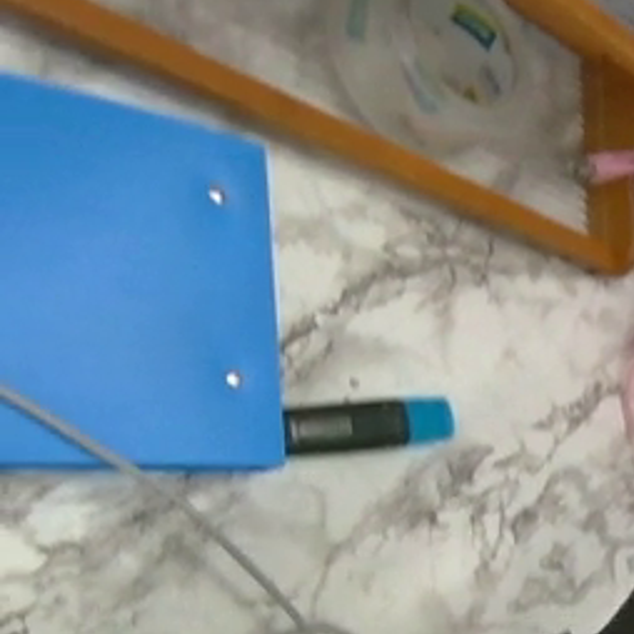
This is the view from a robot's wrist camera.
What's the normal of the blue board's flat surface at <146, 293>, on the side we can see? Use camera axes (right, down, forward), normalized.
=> [0.52, -0.25, -0.82]
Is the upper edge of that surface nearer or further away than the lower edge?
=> further away
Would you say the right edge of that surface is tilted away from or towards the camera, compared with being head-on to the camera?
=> away from the camera
